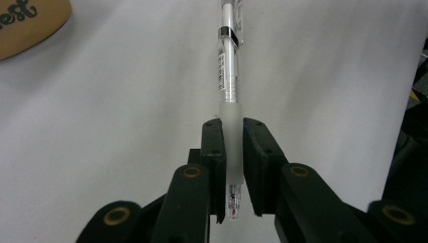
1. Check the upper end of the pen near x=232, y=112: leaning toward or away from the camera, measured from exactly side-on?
Away
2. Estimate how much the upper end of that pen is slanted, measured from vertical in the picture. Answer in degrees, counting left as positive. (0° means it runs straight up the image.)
3
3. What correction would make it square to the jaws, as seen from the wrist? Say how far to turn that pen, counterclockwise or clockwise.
Turn it 2° clockwise
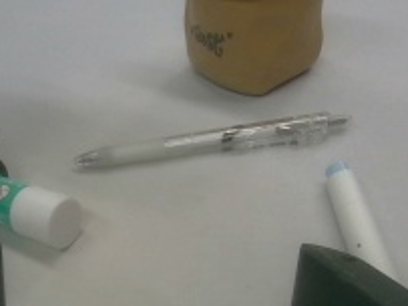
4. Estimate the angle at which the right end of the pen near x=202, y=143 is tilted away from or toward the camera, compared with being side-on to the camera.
1° away
